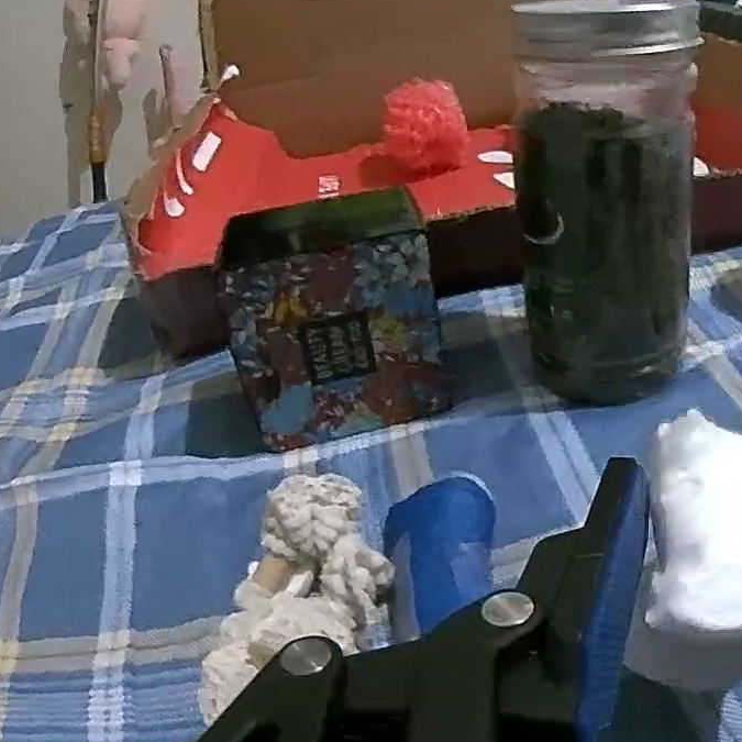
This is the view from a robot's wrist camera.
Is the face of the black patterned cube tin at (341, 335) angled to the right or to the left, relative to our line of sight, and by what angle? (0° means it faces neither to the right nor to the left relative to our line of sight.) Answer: right by 5°
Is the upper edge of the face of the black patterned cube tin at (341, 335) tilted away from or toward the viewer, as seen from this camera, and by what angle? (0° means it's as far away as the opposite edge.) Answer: toward by 30°
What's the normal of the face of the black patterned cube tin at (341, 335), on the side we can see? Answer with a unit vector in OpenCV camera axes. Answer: (0.12, 0.54, -0.83)
